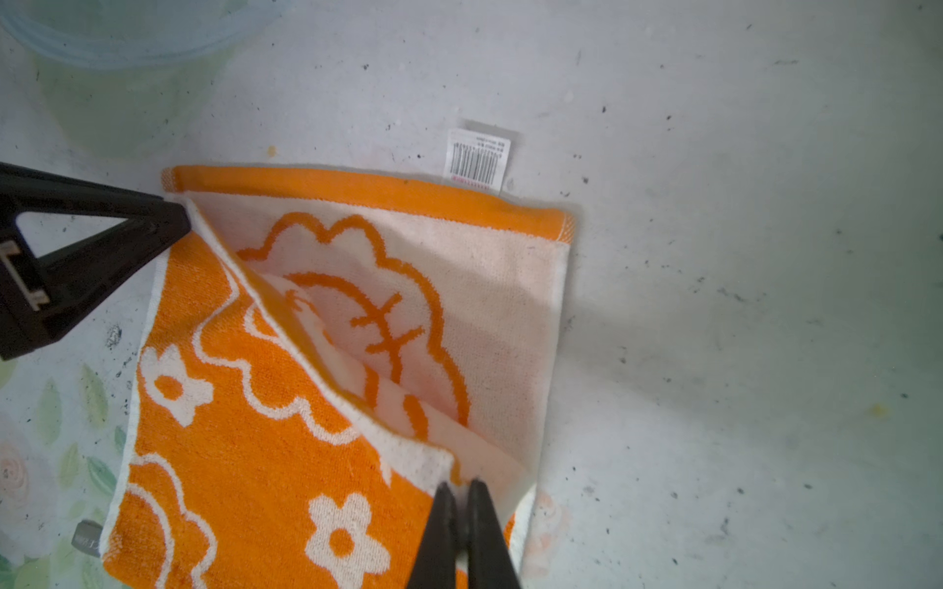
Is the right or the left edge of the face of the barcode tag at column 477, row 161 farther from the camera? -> Left.
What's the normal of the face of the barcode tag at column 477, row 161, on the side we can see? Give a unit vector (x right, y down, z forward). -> x=-0.22, y=-0.01, z=-0.97
